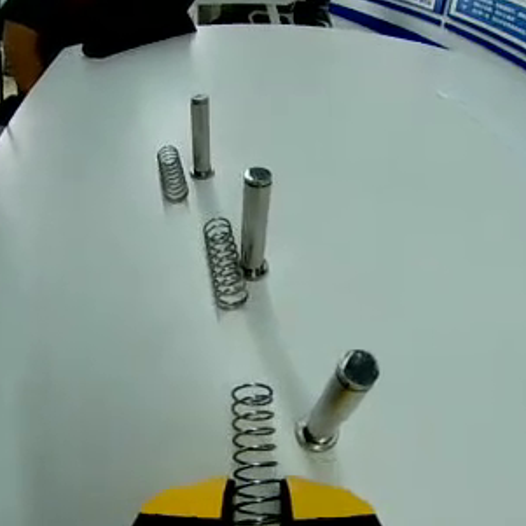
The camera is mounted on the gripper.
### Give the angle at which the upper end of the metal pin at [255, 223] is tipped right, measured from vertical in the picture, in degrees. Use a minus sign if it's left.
3

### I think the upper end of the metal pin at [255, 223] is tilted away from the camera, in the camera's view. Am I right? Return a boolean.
false

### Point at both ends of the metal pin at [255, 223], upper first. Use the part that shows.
[257, 168] and [252, 278]

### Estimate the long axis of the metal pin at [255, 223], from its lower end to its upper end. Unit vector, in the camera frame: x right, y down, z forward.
x=0.05, y=-0.67, z=-0.74

